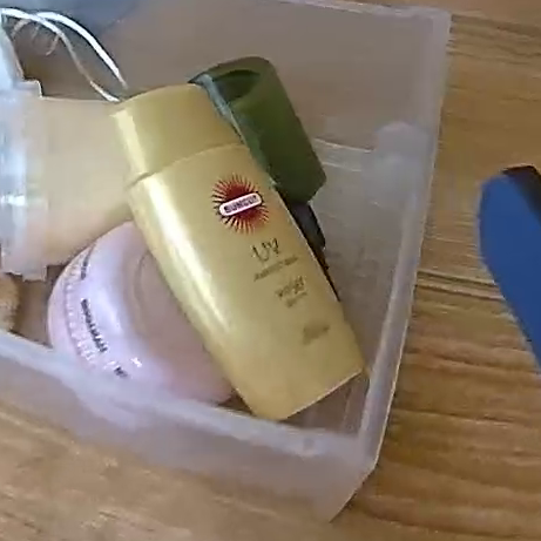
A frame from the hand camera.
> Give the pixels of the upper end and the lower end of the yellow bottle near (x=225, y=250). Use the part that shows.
(x=139, y=94) and (x=314, y=403)
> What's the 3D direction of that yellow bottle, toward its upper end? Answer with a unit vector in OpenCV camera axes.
(-0.50, -0.87, 0.07)
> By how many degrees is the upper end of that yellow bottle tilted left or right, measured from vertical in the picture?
Left by 30 deg
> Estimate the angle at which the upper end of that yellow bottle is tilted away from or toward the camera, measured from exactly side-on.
Away by 7 deg
